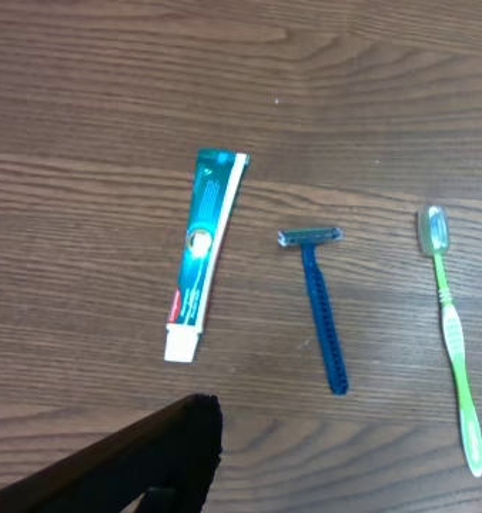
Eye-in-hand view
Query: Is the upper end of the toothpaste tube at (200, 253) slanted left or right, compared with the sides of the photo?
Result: right
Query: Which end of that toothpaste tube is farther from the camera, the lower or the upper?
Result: upper
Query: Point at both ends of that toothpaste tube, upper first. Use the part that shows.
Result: (222, 147) and (178, 362)
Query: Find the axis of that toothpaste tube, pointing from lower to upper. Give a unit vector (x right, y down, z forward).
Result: (0.16, -0.96, 0.21)
